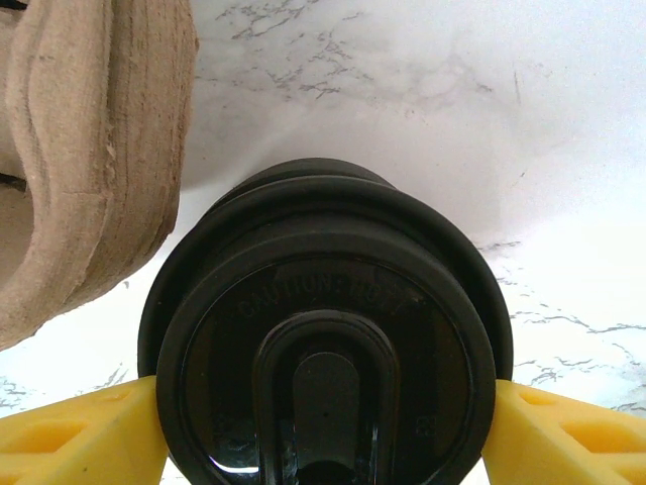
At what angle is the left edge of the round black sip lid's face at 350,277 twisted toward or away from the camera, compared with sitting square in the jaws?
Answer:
toward by 1°
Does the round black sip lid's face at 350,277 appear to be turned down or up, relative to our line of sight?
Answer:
down
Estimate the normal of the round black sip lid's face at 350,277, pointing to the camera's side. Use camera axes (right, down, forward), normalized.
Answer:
(0.00, 0.19, -0.98)
